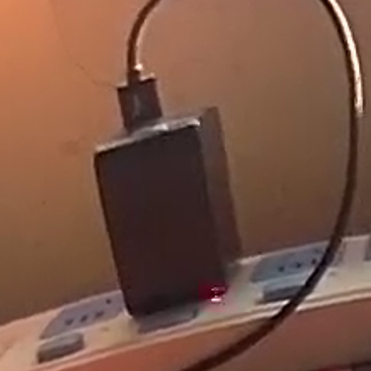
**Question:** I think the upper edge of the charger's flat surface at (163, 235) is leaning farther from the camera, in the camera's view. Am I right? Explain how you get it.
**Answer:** Normal (right, down, forward): (-0.11, 0.25, -0.96)
Result: no

